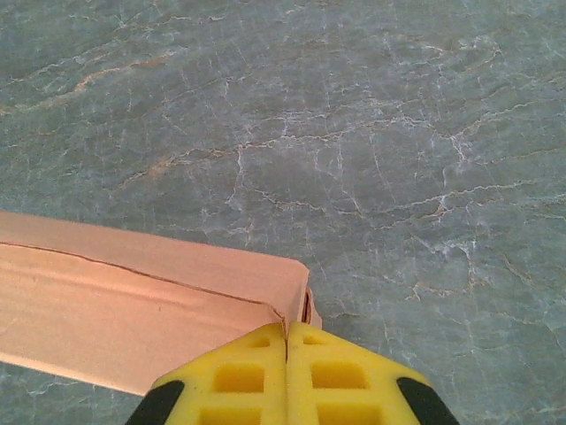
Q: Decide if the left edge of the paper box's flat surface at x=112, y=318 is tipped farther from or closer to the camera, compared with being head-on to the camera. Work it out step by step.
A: Normal (right, down, forward): [-0.19, 0.09, -0.98]
Result: farther from the camera
